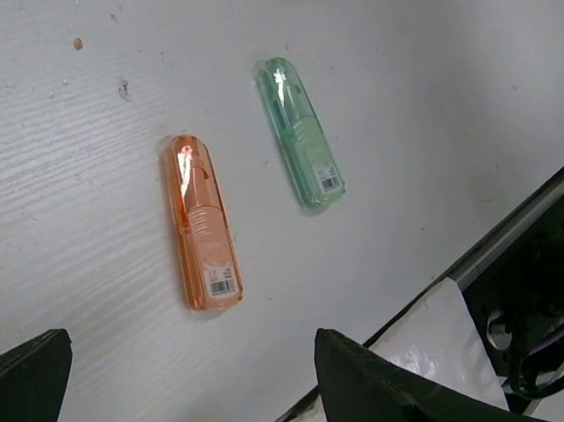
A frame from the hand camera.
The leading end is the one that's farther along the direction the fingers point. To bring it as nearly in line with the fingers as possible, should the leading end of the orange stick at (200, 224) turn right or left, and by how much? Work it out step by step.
Ends: upper (180, 135); lower (218, 310)
Axis, lower to upper (right, down, forward): (-0.23, -0.96, 0.18)
Fingers: (-0.11, -0.66, 0.74)
Result: Turn it 14° right.

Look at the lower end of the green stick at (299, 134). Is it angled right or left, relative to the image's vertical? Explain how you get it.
Ends: lower (329, 205); upper (267, 59)
Result: Right.

